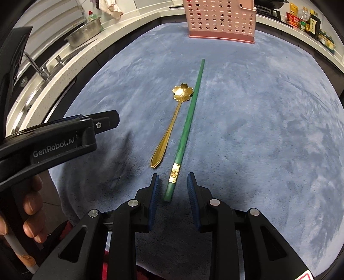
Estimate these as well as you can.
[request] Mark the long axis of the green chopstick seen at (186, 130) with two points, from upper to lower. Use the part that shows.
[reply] (204, 58) and (166, 201)
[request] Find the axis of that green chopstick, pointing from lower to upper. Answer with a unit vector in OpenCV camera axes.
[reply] [0.27, -0.87, 0.41]
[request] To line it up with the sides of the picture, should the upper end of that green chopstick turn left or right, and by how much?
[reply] turn it left by 15°
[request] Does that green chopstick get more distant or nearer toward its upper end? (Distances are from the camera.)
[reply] more distant
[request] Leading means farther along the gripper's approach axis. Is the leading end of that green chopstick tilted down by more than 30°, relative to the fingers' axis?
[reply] no
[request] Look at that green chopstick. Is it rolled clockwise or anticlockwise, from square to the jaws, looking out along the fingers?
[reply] clockwise
